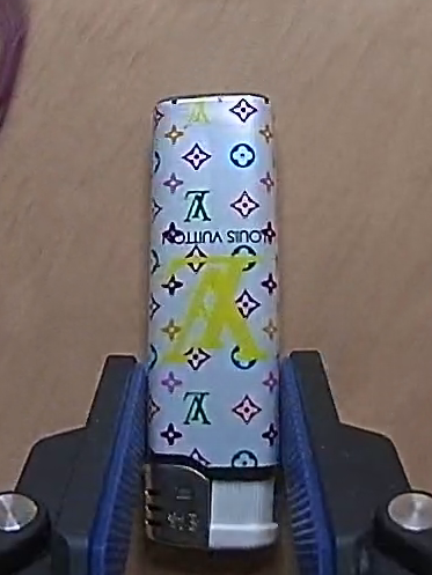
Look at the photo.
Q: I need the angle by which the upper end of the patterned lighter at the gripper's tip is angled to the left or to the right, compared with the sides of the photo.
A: 0 degrees
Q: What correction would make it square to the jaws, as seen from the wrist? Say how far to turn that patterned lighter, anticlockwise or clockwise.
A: 0 degrees
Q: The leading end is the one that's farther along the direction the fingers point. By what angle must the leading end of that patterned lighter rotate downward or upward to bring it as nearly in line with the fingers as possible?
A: turn it downward by 57 degrees
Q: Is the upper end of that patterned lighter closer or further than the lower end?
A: further
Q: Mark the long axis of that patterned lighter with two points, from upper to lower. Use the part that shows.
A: (213, 94) and (212, 548)
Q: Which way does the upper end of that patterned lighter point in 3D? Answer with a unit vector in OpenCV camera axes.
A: x=0.00, y=-0.98, z=0.20
